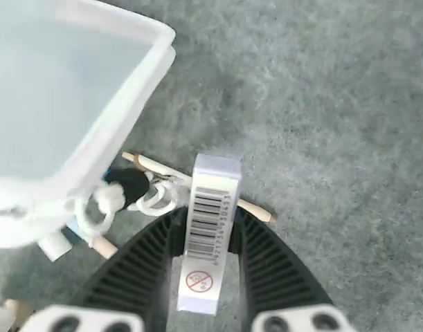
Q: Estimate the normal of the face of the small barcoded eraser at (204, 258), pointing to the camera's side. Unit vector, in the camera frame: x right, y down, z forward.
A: [-0.09, 0.31, -0.95]
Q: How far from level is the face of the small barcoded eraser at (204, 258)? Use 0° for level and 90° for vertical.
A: 14°.
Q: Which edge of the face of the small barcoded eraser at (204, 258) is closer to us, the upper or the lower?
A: The upper edge.
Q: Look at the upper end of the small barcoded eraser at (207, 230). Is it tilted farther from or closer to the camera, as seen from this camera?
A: Closer to the camera.
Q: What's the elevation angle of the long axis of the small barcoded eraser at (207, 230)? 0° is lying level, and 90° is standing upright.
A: 16°.
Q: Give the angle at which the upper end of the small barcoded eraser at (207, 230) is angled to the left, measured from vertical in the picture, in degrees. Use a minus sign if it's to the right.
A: -10
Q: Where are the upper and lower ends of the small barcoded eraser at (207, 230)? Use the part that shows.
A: (220, 156) and (193, 312)
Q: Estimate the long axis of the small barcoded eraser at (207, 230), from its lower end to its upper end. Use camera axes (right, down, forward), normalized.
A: [0.15, -0.92, -0.35]
